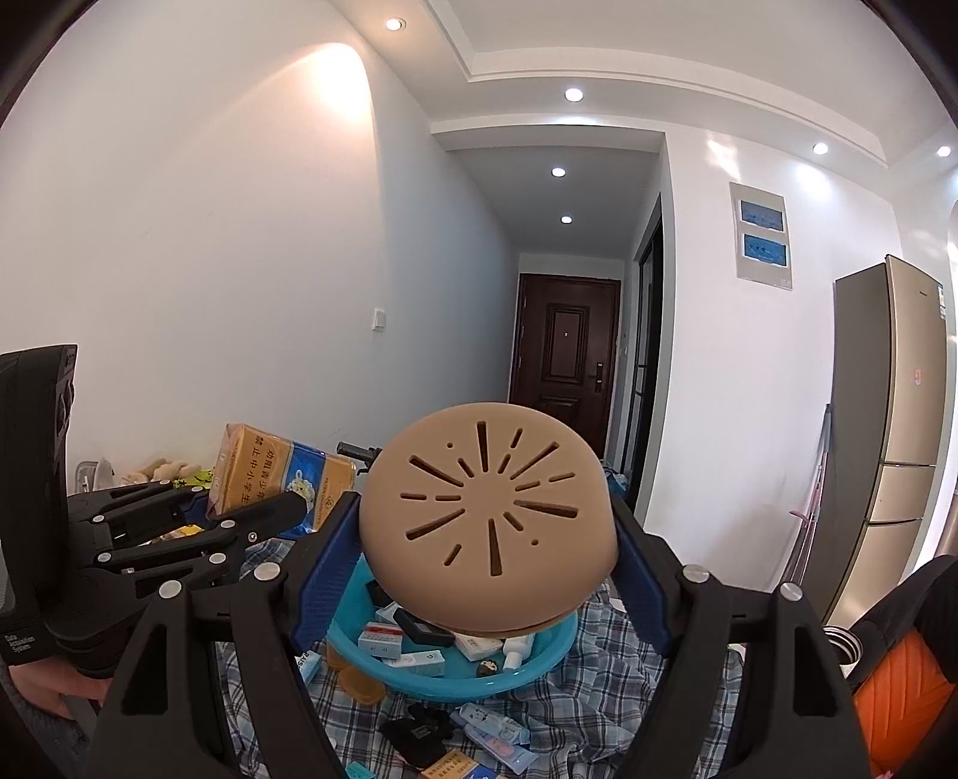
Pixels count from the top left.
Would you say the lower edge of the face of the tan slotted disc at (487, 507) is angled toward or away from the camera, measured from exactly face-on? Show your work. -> Normal (right, down, forward): [-0.13, -0.74, -0.66]
Result: toward the camera
